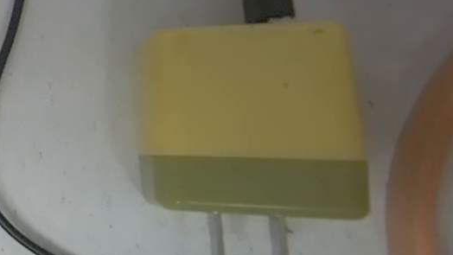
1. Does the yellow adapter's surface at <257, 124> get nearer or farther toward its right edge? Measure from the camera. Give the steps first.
Normal (right, down, forward): x=0.23, y=-0.08, z=-0.97
Result: farther
